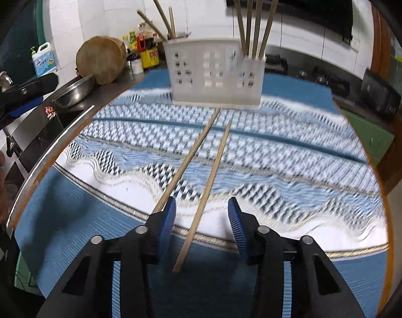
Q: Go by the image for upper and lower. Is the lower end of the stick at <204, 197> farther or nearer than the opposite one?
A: nearer
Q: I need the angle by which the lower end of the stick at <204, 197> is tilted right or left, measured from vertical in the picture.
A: 20 degrees left
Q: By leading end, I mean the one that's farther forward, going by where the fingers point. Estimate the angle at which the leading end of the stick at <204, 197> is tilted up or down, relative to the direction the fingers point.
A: 35 degrees up
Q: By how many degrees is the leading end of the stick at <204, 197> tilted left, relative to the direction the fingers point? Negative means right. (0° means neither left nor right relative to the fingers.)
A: -22
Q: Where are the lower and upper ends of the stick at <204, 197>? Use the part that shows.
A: <176, 272> and <230, 120>
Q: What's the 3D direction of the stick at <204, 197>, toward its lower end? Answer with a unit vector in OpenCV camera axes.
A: [-0.31, 0.71, -0.63]
